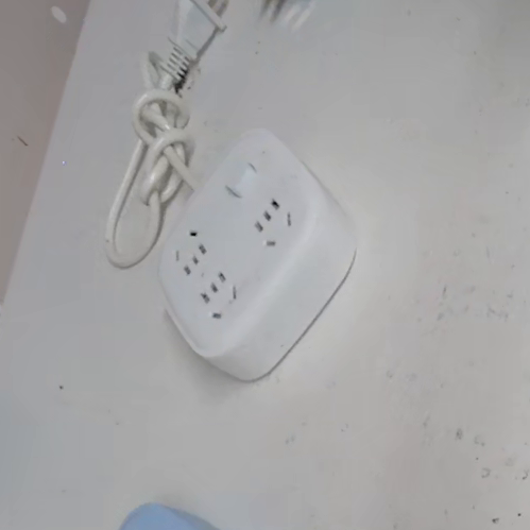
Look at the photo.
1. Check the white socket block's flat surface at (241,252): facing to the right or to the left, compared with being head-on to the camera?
Left
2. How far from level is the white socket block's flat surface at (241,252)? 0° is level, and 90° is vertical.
0 deg
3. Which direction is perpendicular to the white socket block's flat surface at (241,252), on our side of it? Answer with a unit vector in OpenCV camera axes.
[-0.66, -0.46, -0.59]
